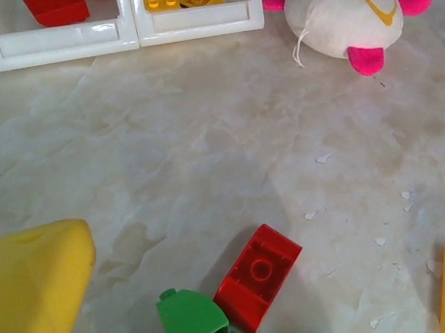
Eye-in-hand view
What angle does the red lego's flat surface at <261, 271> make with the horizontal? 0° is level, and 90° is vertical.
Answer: 3 degrees
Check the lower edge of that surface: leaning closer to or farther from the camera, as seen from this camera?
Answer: closer to the camera
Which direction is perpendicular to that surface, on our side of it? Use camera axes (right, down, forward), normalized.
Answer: x=0.02, y=-0.54, z=-0.84
